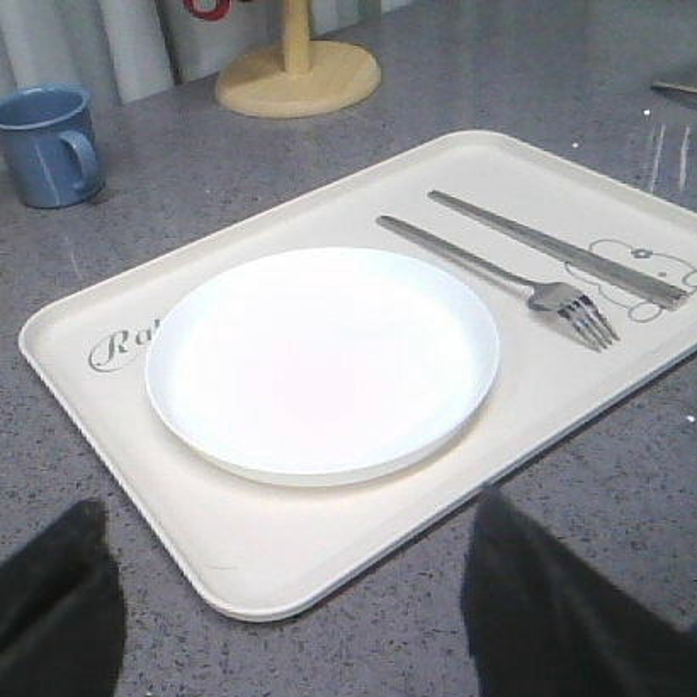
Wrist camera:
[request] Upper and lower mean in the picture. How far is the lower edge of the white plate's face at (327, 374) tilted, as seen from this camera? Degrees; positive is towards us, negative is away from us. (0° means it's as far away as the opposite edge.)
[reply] 48
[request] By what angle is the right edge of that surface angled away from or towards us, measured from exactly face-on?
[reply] 7 deg towards us
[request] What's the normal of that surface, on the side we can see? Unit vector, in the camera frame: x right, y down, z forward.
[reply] (-0.07, -0.76, -0.64)
